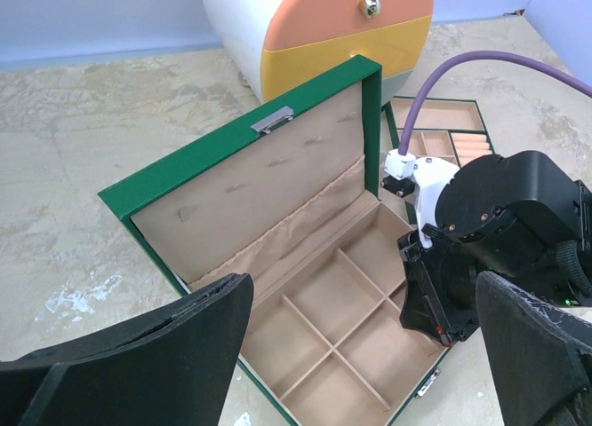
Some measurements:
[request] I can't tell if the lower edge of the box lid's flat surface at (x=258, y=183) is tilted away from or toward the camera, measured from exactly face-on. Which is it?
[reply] Away
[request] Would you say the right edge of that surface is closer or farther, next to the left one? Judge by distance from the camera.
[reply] Farther
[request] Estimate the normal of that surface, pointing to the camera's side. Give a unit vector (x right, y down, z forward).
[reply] x=0.66, y=0.52, z=-0.54
